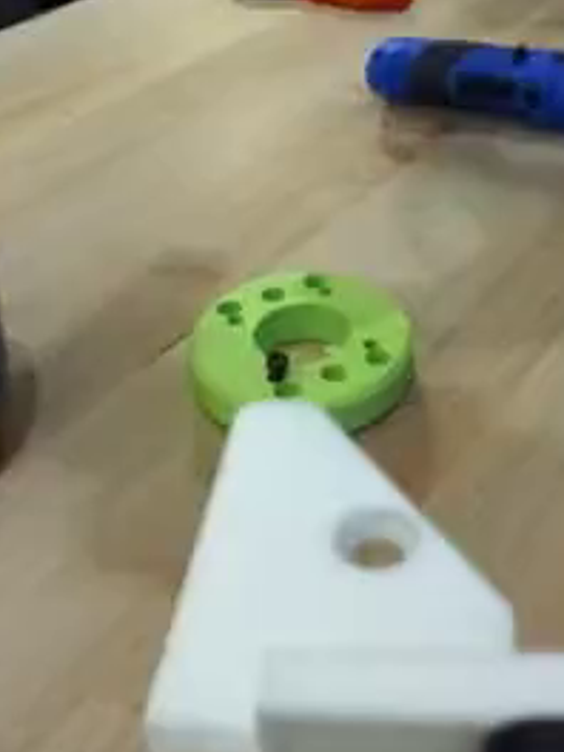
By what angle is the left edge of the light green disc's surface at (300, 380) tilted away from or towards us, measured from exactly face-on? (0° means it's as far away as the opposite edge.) 6 degrees away.
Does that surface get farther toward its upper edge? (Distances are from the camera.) Yep.
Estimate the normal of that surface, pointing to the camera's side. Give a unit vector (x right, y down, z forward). [-0.08, -0.75, -0.65]
